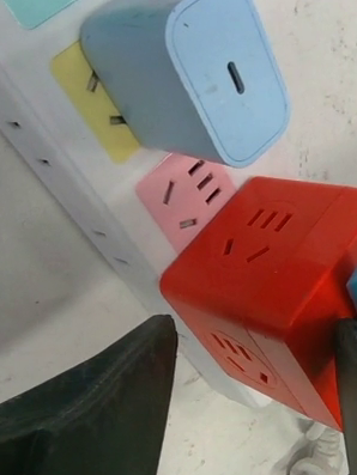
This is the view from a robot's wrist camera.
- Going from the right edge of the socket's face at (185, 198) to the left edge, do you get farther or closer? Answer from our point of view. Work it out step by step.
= Normal (right, down, forward): (0.55, 0.14, -0.82)
Result: closer
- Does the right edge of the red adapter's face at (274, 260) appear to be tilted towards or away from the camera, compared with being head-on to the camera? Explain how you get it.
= Normal (right, down, forward): (-0.48, -0.71, -0.52)
Result: towards the camera
